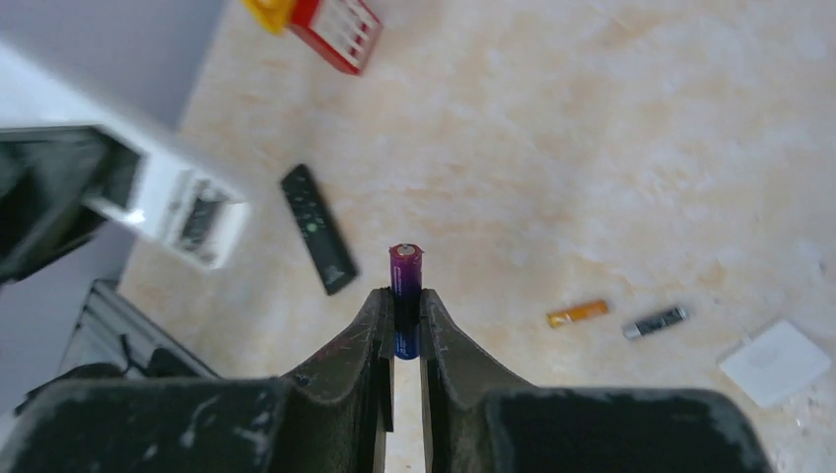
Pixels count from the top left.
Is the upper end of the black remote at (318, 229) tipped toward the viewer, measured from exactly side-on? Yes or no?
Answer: no
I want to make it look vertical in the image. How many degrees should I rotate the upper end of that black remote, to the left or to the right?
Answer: turn it 24° right
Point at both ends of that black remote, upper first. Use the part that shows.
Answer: (291, 167) and (344, 288)
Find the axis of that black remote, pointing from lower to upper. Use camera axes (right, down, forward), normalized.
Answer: [-0.44, -0.80, 0.41]
